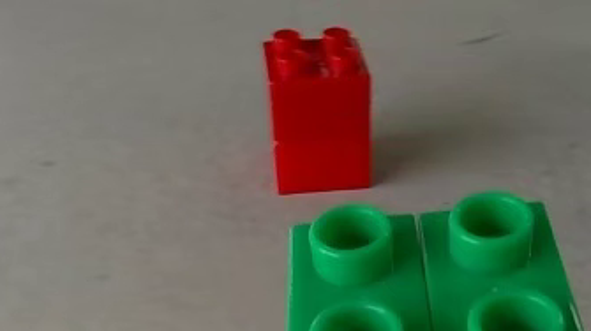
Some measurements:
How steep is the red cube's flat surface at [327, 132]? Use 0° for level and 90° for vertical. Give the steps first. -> Normal (right, down, forward): (-0.02, 0.38, -0.93)
Up: (-0.07, -0.87, -0.48)
Result: 83°
